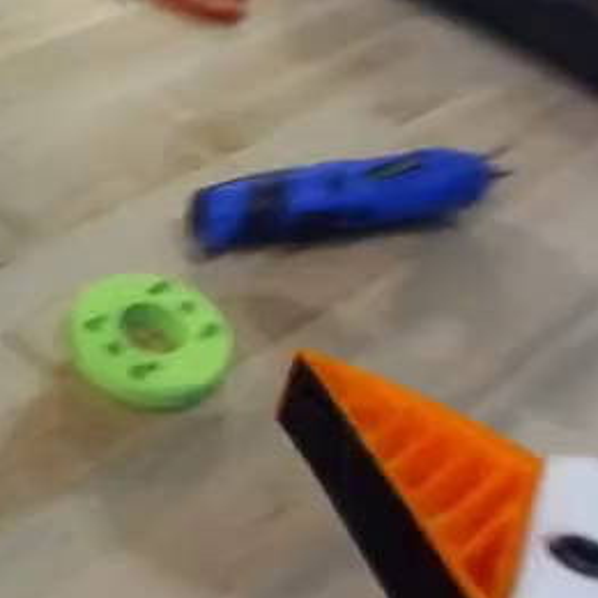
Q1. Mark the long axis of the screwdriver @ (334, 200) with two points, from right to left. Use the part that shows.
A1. (505, 173) and (188, 224)

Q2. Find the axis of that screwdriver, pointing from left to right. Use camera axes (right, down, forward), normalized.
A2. (0.84, -0.15, 0.51)

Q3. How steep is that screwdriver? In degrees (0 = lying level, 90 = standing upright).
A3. 3 degrees

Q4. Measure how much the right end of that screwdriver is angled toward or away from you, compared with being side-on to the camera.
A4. away from me by 34 degrees

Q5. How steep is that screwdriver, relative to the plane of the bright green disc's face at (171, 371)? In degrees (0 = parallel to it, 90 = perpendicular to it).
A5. 2 degrees

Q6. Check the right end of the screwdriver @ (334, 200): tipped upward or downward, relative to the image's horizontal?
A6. upward

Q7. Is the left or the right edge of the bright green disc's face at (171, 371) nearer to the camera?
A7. the left edge

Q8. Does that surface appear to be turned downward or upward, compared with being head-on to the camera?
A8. upward

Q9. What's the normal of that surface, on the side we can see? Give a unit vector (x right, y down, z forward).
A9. (0.34, -0.65, -0.68)

